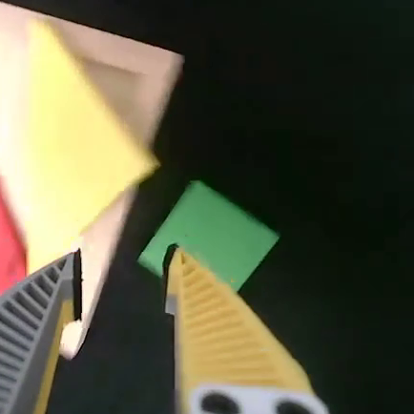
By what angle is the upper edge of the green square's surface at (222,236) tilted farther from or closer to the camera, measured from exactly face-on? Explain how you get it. Normal (right, down, forward): [0.00, -0.09, -1.00]
Result: 2° farther from the camera
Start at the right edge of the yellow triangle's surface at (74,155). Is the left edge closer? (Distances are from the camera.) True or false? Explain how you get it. Normal (right, down, forward): [-0.18, 0.13, -0.98]
Result: false
